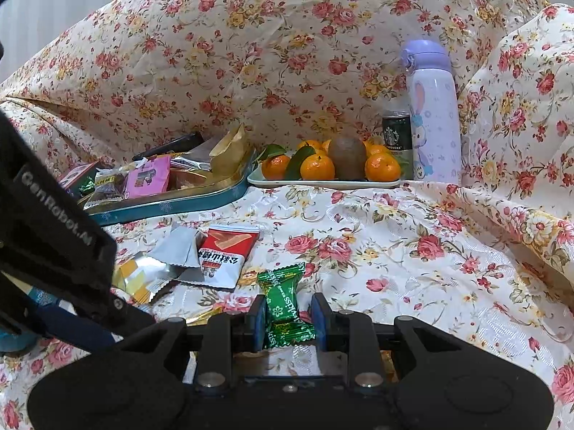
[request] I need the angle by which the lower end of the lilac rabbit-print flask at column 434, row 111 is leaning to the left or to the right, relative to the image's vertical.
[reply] 7 degrees right.
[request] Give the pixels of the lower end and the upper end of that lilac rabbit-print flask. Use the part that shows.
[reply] column 439, row 184 and column 422, row 39
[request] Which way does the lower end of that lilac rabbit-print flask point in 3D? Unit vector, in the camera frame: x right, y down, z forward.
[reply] [0.12, 0.97, 0.21]
